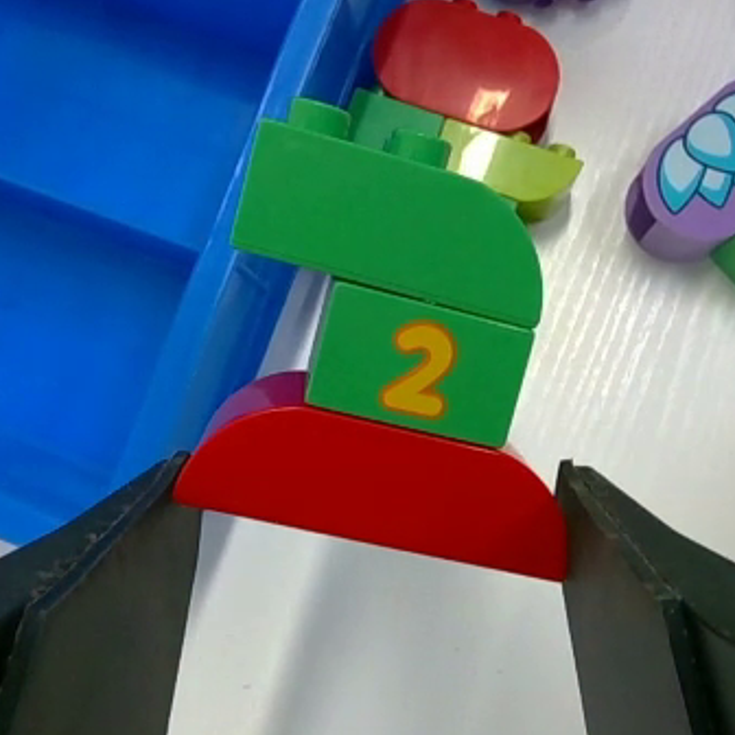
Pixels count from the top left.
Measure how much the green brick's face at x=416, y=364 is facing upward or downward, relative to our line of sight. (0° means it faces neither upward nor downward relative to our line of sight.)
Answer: Down by 10°
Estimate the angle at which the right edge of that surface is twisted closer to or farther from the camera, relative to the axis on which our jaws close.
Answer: Farther by 6°
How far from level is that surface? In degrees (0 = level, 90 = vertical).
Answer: 17°
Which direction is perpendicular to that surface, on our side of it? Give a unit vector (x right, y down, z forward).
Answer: x=0.05, y=0.17, z=-0.98
